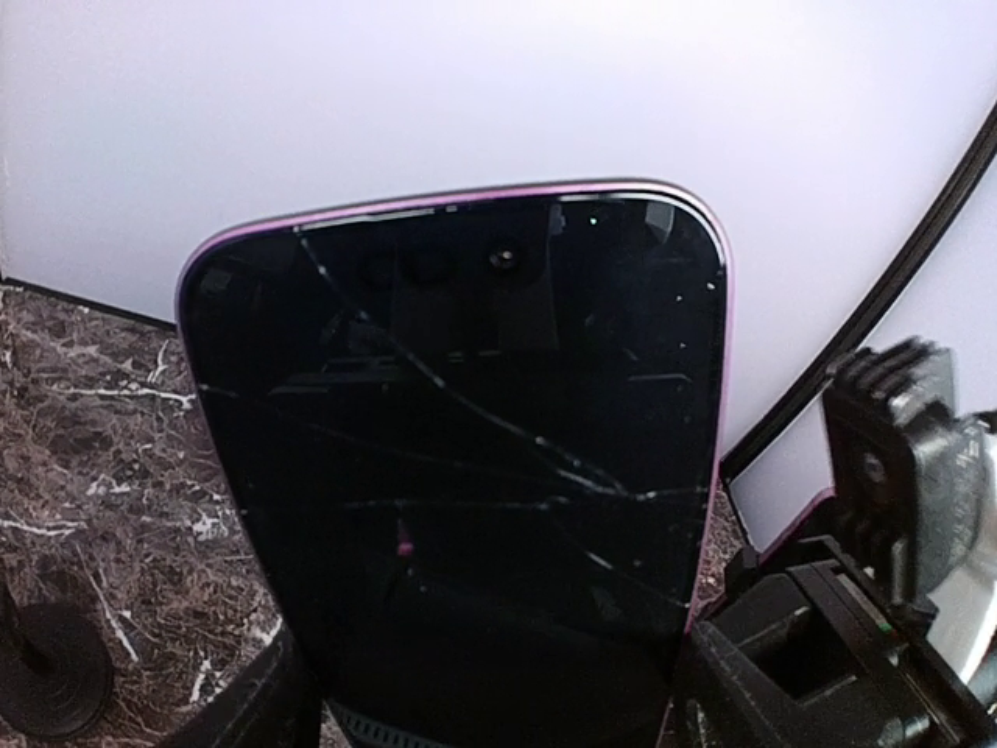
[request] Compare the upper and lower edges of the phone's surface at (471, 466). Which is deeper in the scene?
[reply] the lower edge
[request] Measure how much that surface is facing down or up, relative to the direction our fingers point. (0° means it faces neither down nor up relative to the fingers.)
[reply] up by 4°
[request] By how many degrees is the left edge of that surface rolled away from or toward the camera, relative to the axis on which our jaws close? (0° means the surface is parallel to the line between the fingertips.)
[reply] 0°
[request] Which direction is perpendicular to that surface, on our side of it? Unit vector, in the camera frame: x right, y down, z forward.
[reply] [0.01, 0.33, -0.94]
